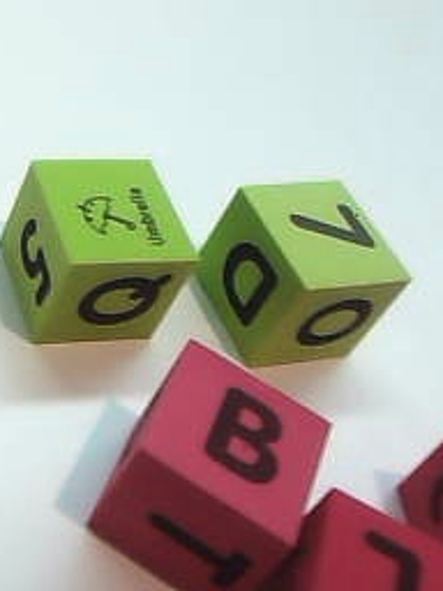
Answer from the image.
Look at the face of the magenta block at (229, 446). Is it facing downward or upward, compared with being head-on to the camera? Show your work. Normal (right, down, forward): (0.40, -0.61, -0.69)
Result: Up.
